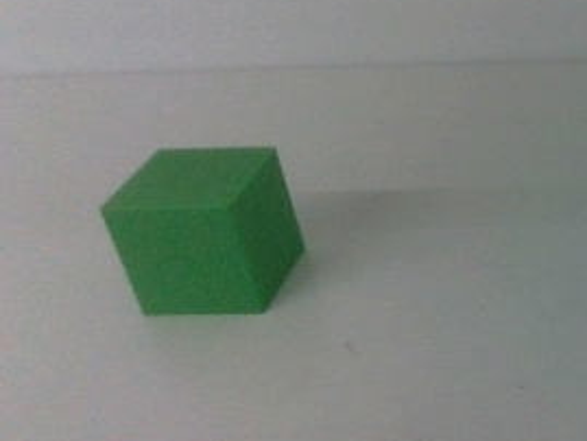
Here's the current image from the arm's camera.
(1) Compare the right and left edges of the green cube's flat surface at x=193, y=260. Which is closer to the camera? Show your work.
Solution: Normal (right, down, forward): [-0.33, 0.46, -0.82]
Result: The right edge
